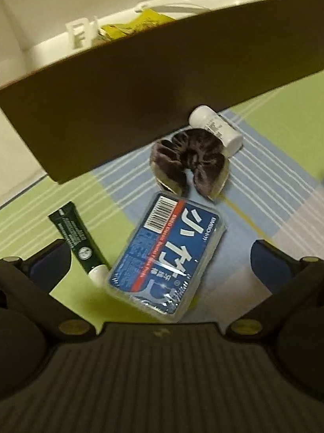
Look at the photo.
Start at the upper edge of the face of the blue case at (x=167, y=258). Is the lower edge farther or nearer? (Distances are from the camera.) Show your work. Normal (right, down, forward): (-0.09, -0.39, -0.92)
Result: Nearer
